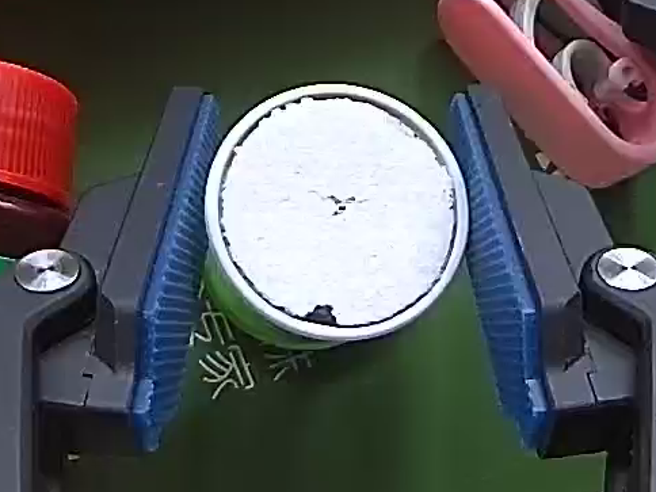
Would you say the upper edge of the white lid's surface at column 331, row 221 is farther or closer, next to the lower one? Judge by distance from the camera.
Farther.
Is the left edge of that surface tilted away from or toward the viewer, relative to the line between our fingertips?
Toward.
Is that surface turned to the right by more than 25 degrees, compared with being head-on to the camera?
No.
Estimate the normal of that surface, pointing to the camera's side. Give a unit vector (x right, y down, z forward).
(0.25, -0.16, -0.96)
